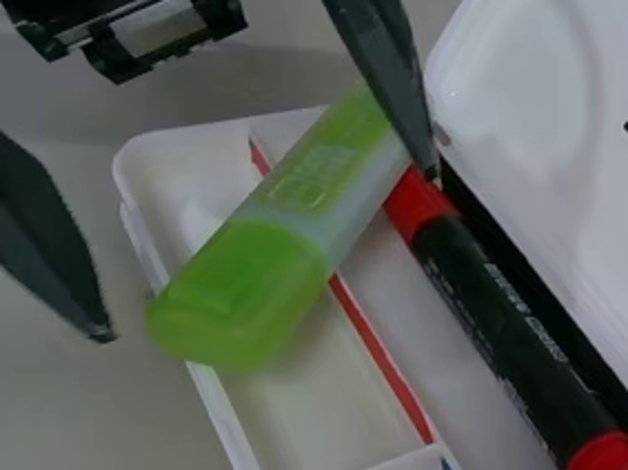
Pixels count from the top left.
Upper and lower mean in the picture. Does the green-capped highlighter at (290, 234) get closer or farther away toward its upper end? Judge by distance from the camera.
farther away
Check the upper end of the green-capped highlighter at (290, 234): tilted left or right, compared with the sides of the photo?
right
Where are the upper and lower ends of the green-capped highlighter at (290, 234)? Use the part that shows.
(385, 105) and (193, 367)
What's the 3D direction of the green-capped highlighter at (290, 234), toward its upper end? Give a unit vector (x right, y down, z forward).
[0.44, -0.63, 0.64]
